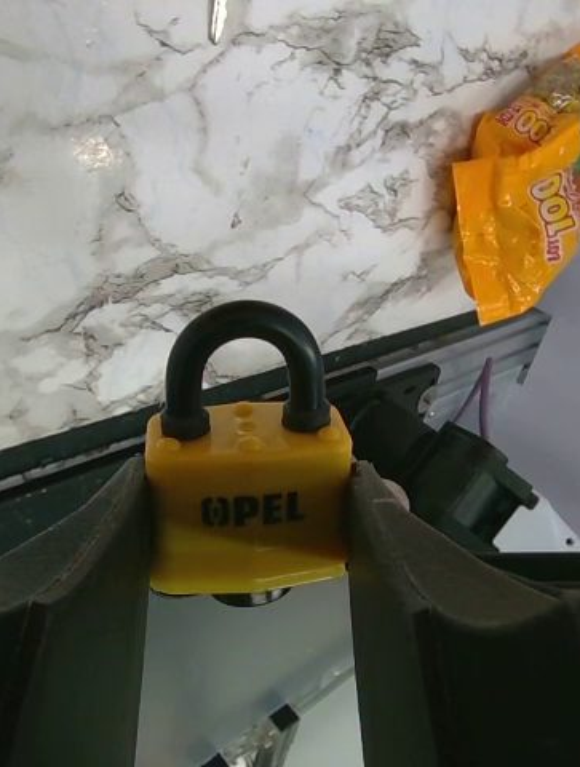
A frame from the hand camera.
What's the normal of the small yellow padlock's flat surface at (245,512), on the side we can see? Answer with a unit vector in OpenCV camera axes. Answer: x=0.16, y=0.29, z=-0.94
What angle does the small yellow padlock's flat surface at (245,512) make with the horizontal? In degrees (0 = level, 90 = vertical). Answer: 38 degrees
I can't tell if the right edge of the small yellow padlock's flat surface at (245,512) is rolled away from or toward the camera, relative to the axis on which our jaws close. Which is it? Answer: away from the camera
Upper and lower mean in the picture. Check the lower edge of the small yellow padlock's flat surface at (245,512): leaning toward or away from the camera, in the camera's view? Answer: away from the camera
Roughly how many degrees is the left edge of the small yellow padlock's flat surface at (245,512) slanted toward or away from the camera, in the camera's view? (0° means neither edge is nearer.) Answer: toward the camera by 6 degrees
